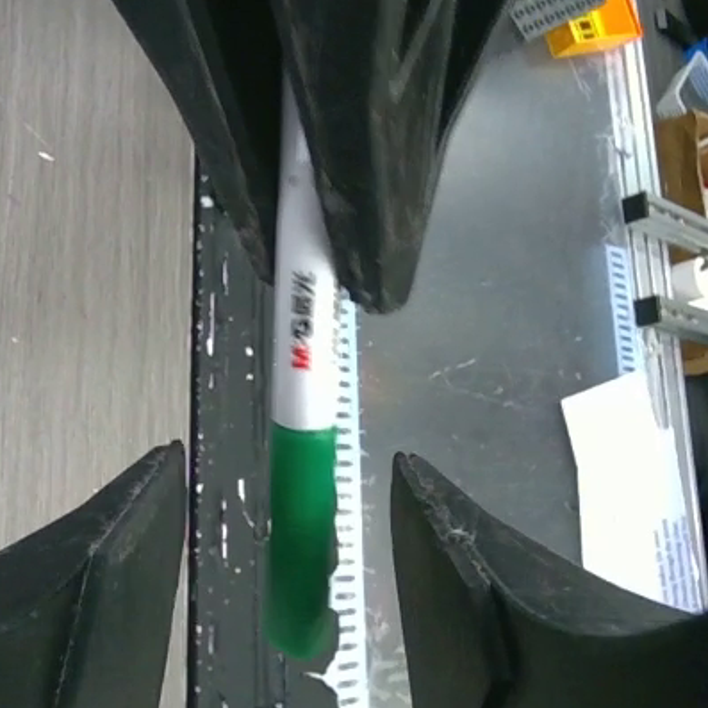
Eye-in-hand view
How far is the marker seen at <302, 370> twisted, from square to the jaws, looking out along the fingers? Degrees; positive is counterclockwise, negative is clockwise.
0

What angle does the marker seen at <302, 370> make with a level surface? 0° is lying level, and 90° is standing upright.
24°.

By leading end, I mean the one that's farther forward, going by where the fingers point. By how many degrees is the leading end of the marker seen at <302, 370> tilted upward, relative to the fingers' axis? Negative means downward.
57

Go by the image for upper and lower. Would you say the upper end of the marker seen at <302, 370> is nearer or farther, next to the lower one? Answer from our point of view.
Nearer.

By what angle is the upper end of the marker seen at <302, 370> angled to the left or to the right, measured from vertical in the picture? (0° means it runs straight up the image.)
0°.

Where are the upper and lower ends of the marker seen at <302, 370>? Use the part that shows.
<302, 83> and <301, 657>

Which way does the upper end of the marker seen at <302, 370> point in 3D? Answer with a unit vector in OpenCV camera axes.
(0.02, -0.96, -0.27)

